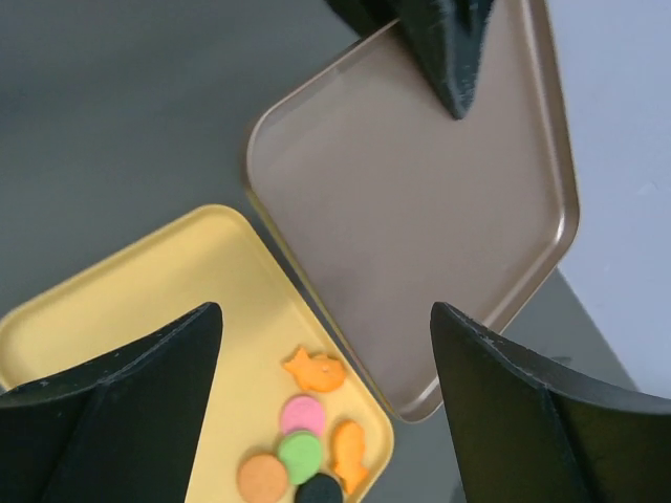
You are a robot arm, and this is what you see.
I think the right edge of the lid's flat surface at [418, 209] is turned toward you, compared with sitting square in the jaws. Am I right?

Nope.

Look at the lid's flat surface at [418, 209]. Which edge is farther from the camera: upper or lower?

Lower.

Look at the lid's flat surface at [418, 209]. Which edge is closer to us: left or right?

Left.

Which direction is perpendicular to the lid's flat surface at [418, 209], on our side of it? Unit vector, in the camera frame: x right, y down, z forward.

(0.55, 0.21, -0.81)

